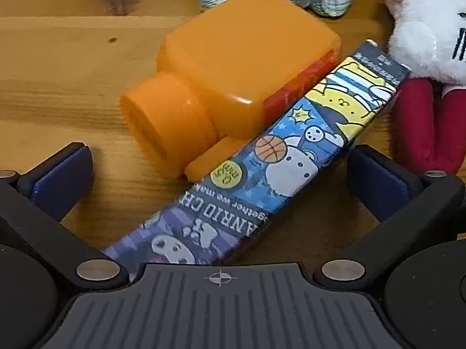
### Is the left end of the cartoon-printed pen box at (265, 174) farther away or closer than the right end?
closer

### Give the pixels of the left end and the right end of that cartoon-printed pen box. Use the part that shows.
(127, 281) and (394, 55)

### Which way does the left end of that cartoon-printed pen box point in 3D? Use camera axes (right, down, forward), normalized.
x=-0.74, y=0.59, z=-0.32

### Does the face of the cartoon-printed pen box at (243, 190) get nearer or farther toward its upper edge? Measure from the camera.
farther

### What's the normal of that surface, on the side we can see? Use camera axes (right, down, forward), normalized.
x=0.06, y=-0.41, z=-0.91

